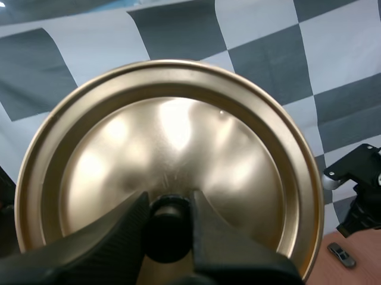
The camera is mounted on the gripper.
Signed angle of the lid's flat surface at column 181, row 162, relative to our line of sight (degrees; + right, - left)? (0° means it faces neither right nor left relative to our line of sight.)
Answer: -2
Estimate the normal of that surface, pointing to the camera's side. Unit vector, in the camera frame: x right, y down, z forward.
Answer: x=-0.01, y=-0.03, z=-1.00
